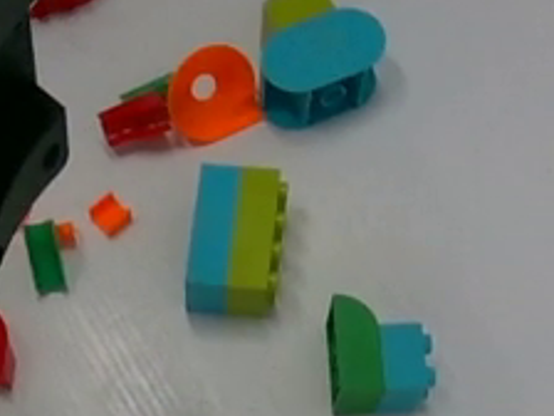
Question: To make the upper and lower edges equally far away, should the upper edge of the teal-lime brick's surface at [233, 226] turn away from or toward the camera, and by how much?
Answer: Turn it 30° toward the camera

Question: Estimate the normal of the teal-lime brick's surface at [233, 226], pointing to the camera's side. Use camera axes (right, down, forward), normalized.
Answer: [0.06, -0.52, -0.86]

